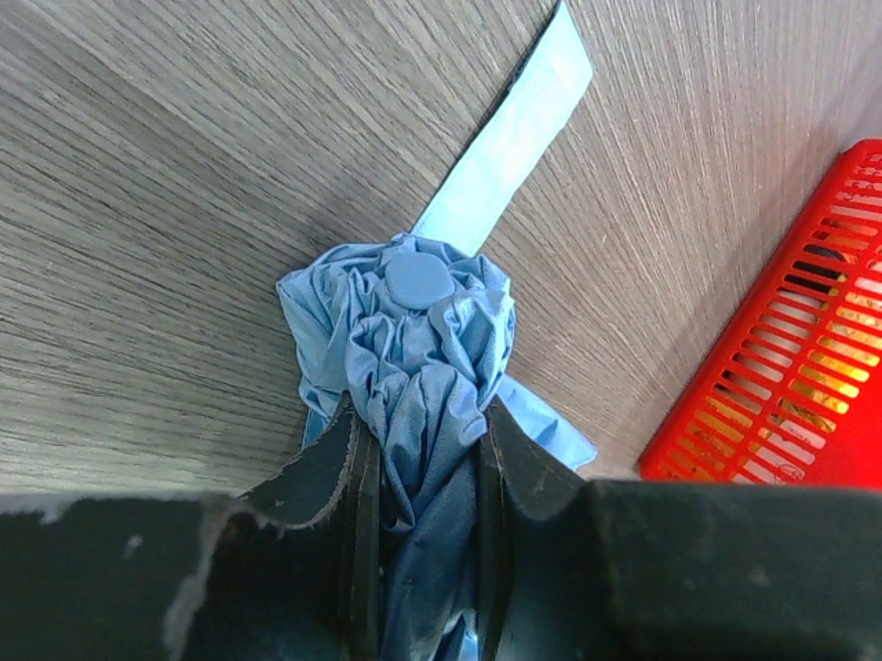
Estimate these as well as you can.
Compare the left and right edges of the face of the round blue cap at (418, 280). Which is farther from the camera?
Right
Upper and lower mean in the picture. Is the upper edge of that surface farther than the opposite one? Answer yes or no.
Yes
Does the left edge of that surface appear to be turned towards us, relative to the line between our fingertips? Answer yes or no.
Yes
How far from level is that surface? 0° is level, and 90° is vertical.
66°
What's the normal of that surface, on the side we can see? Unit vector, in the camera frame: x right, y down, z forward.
x=0.16, y=-0.49, z=-0.86
